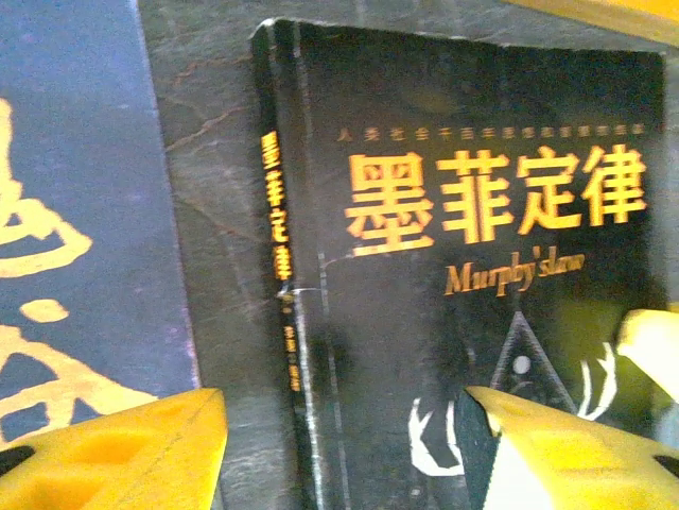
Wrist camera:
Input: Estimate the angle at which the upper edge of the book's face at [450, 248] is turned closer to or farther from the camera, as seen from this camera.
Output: 3° closer to the camera
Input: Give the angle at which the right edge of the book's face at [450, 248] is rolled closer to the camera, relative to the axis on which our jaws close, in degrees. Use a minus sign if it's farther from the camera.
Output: -22
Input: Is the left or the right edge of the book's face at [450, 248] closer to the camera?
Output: the left edge
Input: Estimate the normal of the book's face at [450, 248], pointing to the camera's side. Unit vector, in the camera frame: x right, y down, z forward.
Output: (0.36, 0.05, -0.93)
